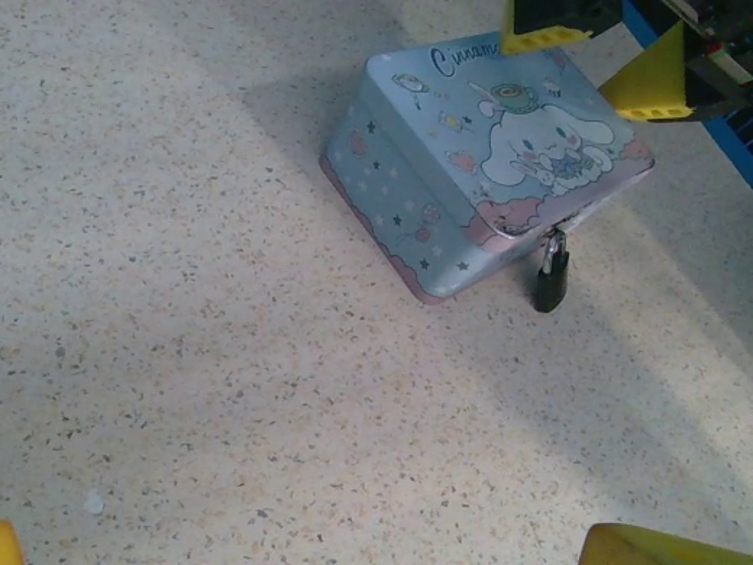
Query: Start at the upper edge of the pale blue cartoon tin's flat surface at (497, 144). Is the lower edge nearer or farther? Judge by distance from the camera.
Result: Nearer.
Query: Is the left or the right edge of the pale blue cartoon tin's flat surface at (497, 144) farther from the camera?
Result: Right.
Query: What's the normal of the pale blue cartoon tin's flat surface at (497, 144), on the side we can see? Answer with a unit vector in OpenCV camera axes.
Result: (0.45, -0.50, -0.74)
